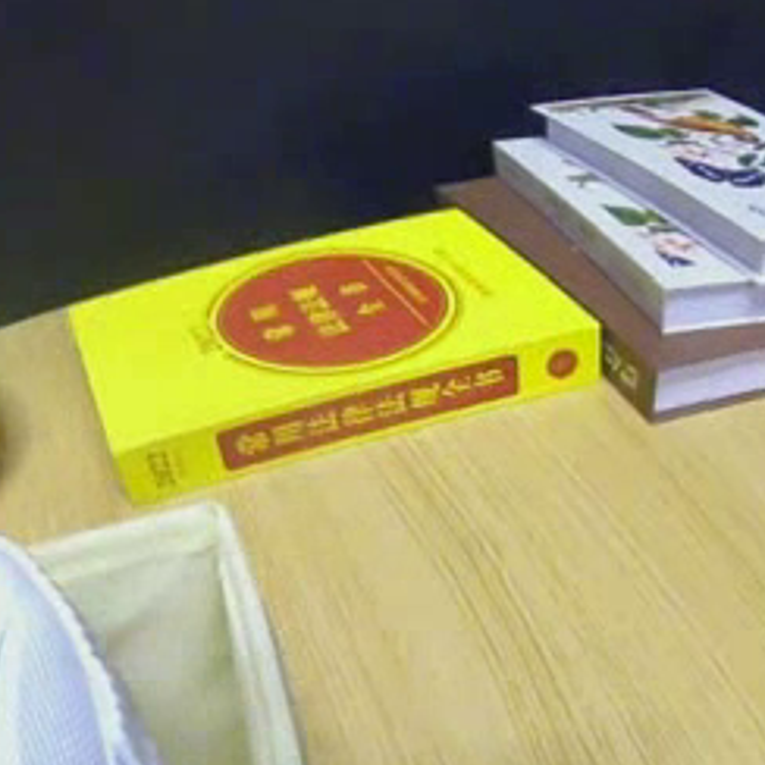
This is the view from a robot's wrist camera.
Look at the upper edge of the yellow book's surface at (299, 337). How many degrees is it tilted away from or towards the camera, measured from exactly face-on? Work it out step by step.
Normal (right, down, forward): (-0.11, -0.82, -0.57)
Result: away by 59°
